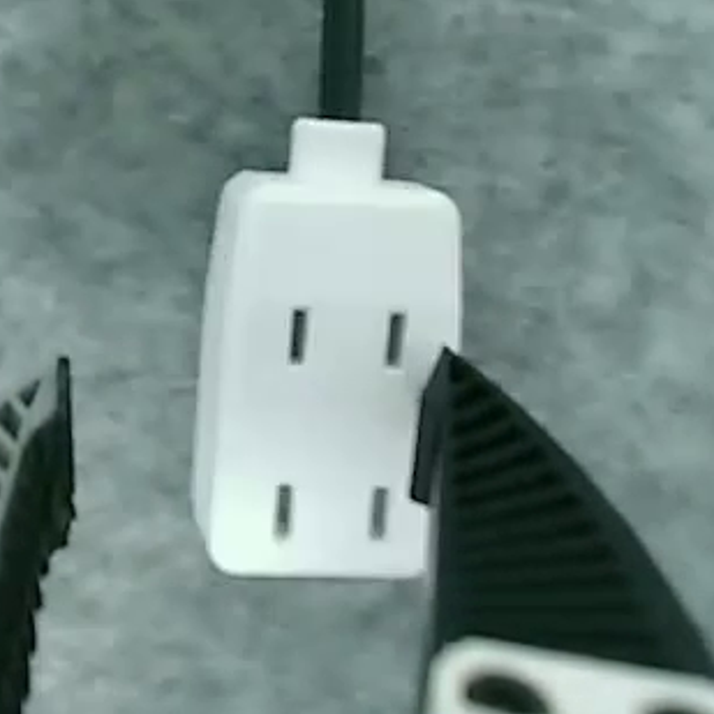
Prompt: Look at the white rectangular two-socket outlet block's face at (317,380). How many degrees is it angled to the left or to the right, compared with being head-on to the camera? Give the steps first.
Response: Normal (right, down, forward): (0.17, 0.25, -0.95)
Result: 8° to the right.

